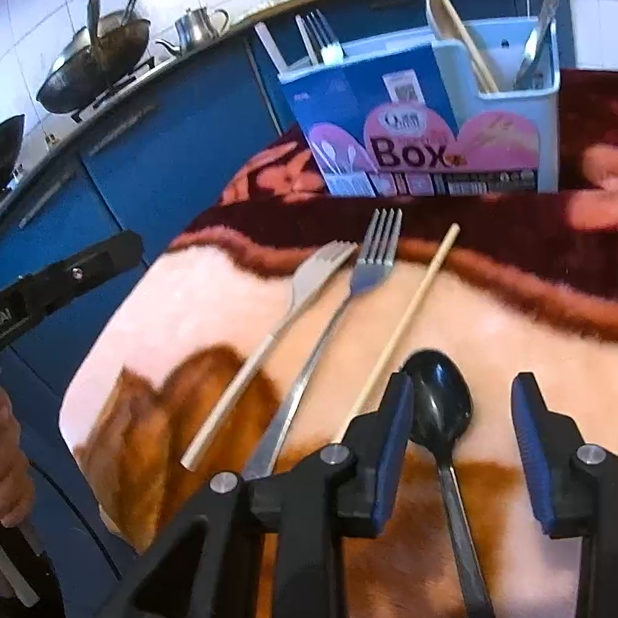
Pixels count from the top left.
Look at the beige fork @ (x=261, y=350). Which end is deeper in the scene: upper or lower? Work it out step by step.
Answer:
Ends: upper (x=346, y=236); lower (x=188, y=469)
Axis, lower to upper (right, down, forward): (0.55, -0.75, 0.37)
Result: The upper end.
